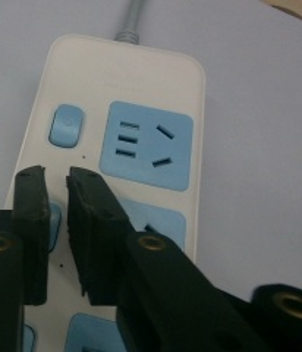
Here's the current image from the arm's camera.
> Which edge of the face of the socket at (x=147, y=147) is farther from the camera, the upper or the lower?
upper
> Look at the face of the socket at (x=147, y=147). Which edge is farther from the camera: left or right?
right
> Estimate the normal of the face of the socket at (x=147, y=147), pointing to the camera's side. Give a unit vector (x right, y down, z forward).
(0.31, -0.36, -0.88)
